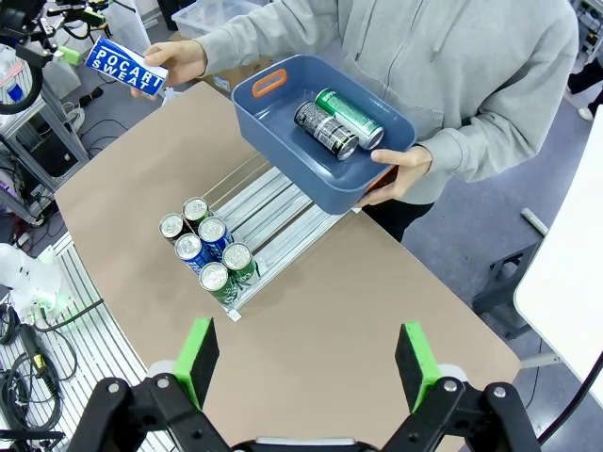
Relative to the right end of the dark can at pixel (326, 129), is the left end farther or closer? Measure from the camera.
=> Farther
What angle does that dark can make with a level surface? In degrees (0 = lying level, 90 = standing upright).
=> 1°
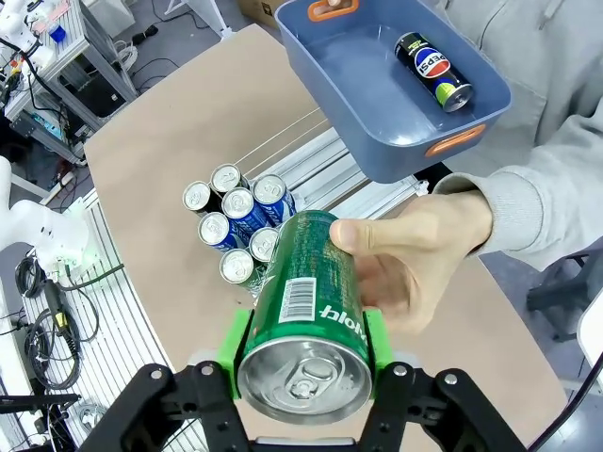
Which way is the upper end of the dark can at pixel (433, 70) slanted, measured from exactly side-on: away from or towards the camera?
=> Away
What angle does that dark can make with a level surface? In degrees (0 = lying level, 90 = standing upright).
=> 0°
